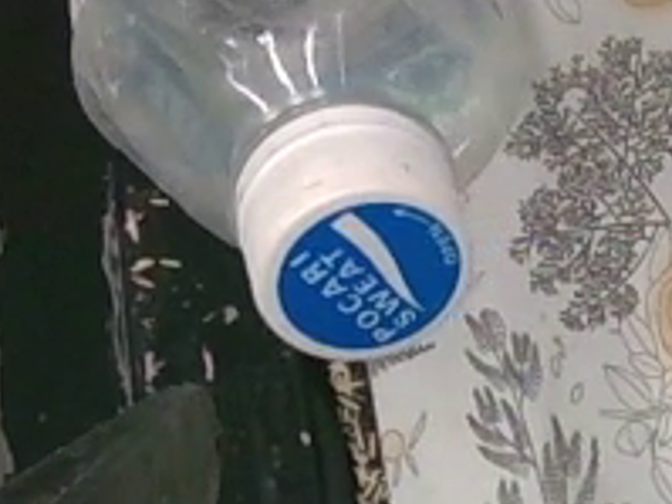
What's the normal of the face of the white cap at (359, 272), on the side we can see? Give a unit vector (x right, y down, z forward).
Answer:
x=0.14, y=0.58, z=-0.81
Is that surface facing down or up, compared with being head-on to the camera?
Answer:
down
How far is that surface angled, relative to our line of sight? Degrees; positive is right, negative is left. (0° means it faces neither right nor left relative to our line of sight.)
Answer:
11
